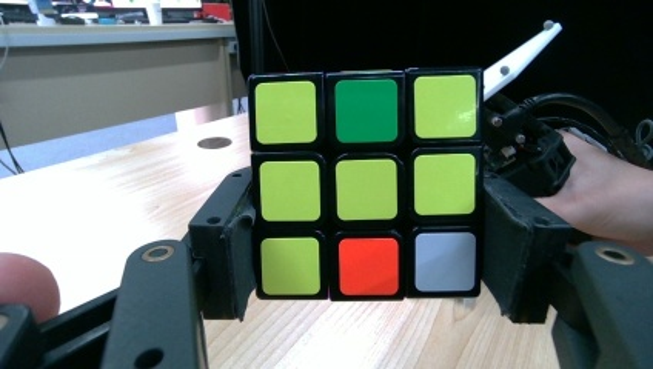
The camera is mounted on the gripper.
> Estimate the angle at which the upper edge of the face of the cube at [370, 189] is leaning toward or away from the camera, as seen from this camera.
5° toward
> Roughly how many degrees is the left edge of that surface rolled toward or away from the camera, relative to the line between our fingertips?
4° away
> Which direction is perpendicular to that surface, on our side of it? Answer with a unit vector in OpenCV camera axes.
(-0.06, 0.07, -1.00)
